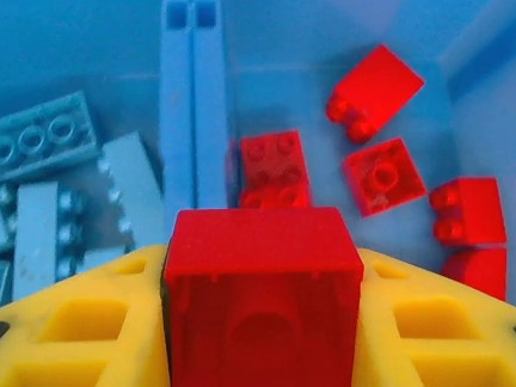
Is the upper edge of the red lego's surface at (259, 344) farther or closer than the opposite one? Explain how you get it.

Normal (right, down, forward): x=0.02, y=0.26, z=-0.96
Result: Closer.

